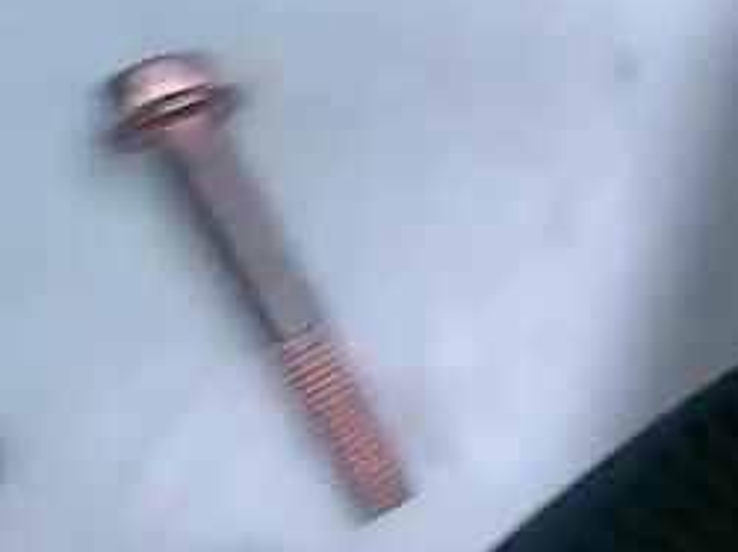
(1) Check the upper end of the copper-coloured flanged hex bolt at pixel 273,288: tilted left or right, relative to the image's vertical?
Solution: Left.
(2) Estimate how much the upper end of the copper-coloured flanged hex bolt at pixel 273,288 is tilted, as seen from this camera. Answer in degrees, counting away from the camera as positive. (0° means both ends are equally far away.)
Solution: 6
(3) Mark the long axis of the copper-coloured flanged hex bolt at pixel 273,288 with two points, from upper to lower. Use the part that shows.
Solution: 147,59 and 393,508
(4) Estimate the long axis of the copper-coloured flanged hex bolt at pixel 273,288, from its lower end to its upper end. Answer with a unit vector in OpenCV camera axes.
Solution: (-0.46, -0.89, 0.09)
